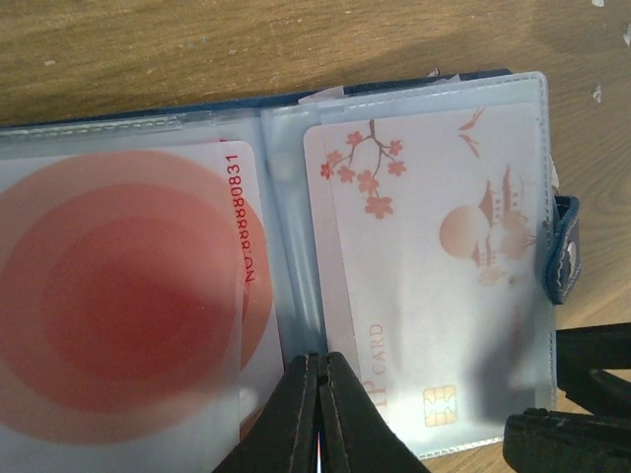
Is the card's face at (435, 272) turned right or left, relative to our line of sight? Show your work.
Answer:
Normal (right, down, forward): [0.11, 0.19, -0.97]
Result: right
